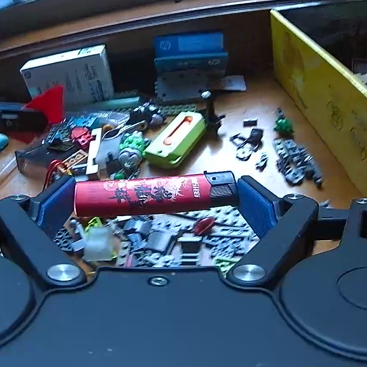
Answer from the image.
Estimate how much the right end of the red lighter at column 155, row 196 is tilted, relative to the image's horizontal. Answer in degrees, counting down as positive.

-5

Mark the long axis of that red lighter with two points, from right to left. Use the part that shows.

column 237, row 187 and column 73, row 201

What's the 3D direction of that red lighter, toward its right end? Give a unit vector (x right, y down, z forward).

(0.99, -0.10, 0.13)

